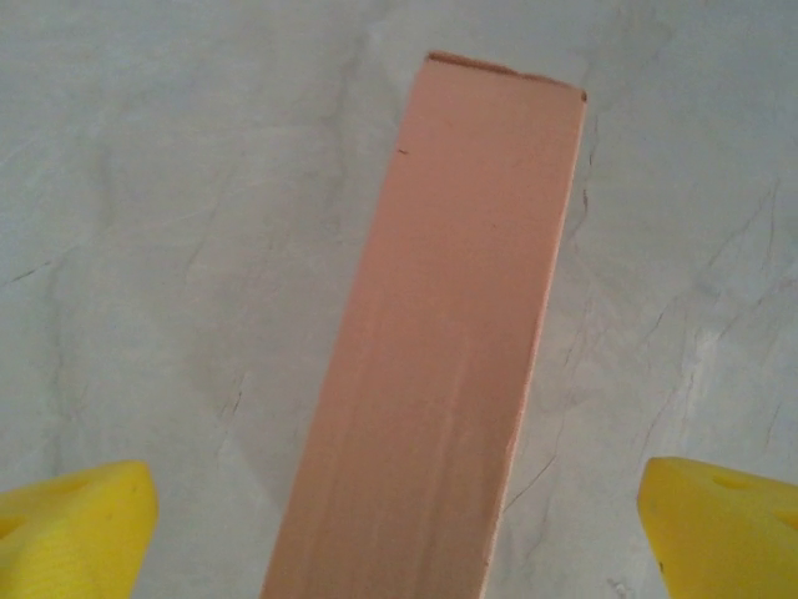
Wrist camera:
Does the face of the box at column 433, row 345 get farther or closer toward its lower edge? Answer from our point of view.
closer
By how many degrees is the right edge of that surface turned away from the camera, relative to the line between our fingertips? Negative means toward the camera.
-3
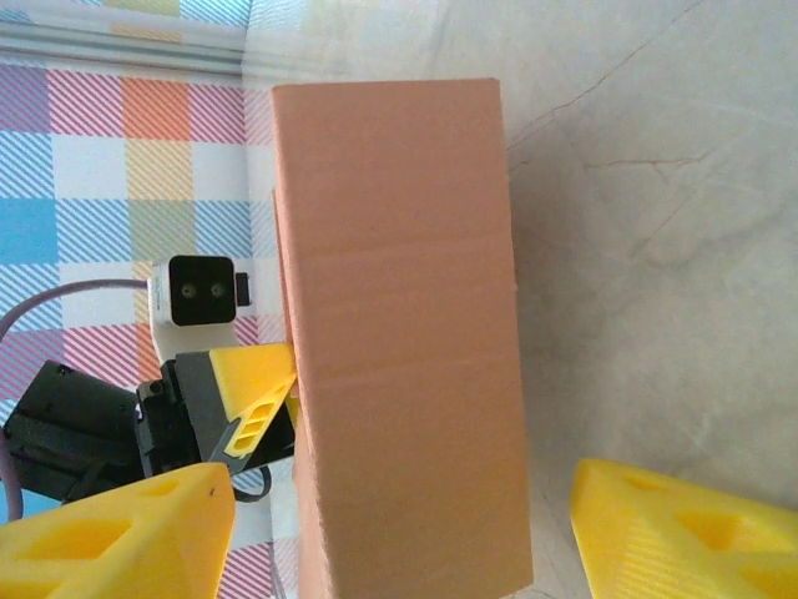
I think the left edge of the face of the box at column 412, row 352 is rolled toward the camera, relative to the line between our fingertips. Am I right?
yes
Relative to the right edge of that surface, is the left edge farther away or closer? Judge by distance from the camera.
closer
